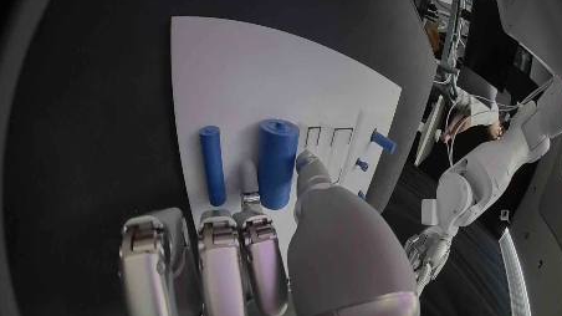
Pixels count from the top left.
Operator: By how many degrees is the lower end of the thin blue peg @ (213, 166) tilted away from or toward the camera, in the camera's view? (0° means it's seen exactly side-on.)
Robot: Away from the camera by 29°.
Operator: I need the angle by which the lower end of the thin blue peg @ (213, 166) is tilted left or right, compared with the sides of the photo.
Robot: Right by 7°.
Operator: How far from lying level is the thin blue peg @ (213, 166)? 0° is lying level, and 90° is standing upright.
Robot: 1°.
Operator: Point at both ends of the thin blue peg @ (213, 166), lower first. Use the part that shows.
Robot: (218, 206) and (208, 126)
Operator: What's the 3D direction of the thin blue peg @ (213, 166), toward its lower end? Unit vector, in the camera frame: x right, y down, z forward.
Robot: [-0.08, 0.89, 0.45]
